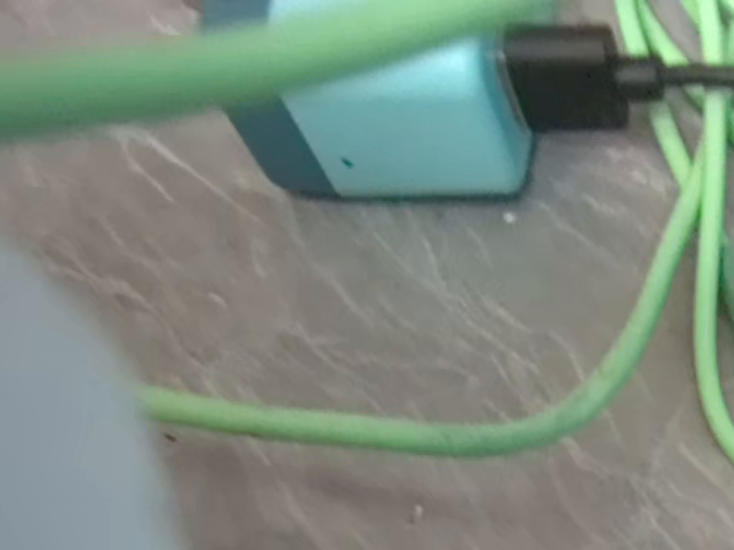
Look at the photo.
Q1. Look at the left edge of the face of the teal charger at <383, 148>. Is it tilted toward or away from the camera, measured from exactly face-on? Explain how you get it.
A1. Normal (right, down, forward): (-0.21, 0.81, -0.55)
Result: away

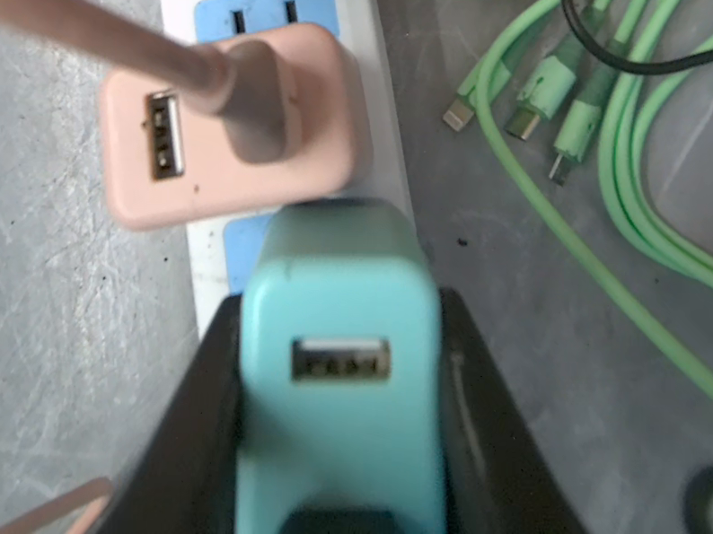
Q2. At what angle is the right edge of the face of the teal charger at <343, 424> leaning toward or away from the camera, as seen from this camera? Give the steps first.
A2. Normal (right, down, forward): (0.03, 0.29, -0.96)
Result: away by 1 degree

